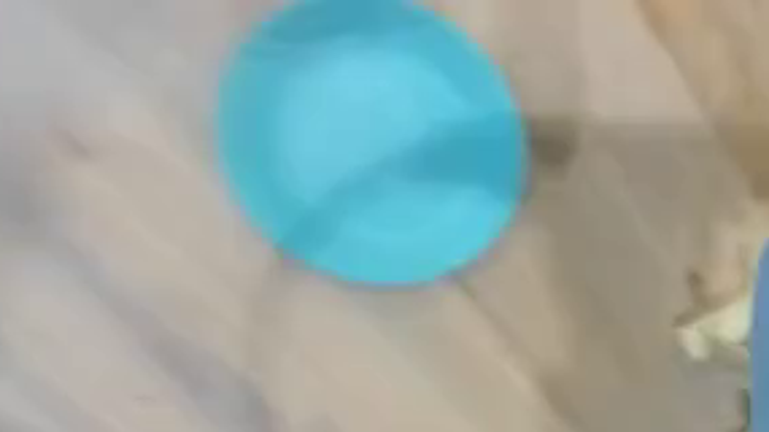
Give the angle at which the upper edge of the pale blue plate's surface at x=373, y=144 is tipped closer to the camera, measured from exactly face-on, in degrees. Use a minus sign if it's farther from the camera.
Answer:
2
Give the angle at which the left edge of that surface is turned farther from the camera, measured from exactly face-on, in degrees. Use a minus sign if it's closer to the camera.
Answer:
4
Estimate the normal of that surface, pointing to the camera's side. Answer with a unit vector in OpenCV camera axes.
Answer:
x=-0.06, y=0.09, z=-0.99
